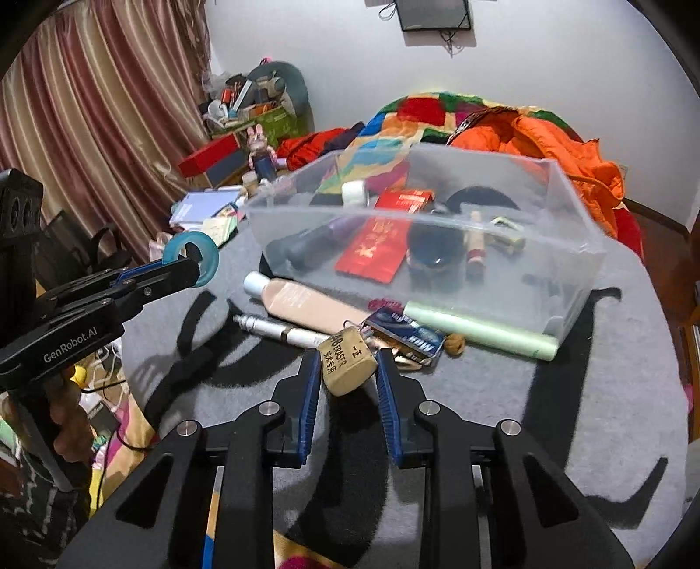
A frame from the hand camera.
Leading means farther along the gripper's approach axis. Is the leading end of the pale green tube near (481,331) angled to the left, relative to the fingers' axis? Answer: yes
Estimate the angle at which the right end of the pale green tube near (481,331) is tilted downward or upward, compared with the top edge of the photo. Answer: downward by 16°
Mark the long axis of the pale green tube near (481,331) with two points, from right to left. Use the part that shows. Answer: (556,353) and (403,309)
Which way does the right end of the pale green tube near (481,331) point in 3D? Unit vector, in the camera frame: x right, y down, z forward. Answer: [0.86, 0.23, -0.46]
